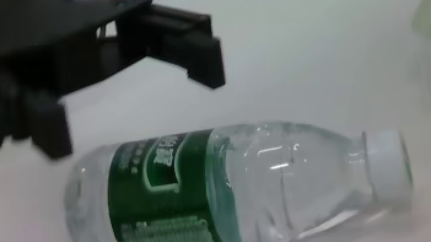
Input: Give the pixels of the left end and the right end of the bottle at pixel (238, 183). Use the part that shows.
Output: (65, 195) and (410, 173)
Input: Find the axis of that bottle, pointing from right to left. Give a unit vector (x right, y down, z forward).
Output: (-0.99, 0.06, 0.14)
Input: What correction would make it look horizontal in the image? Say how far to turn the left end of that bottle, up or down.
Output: Turn it 4 degrees up.
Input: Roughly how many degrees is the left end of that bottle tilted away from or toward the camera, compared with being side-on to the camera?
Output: 7 degrees away.
